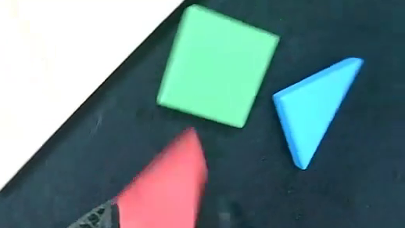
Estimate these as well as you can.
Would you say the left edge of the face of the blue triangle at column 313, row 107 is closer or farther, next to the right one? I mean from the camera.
closer
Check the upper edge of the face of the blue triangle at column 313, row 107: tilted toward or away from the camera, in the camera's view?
toward the camera
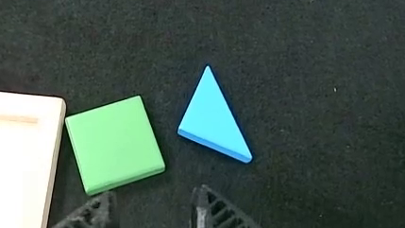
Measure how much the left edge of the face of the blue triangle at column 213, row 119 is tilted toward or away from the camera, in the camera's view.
8 degrees toward the camera
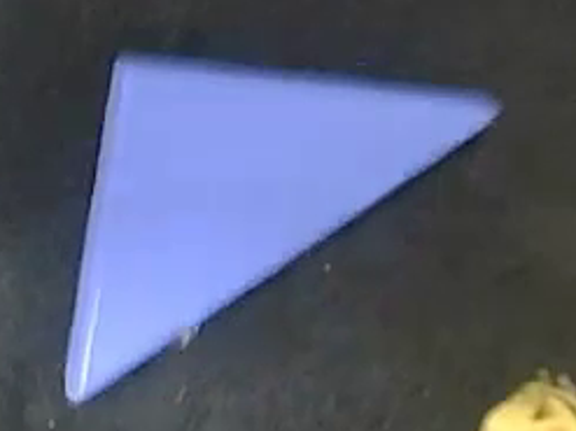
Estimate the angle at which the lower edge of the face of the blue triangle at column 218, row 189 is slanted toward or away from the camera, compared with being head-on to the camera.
6 degrees away from the camera
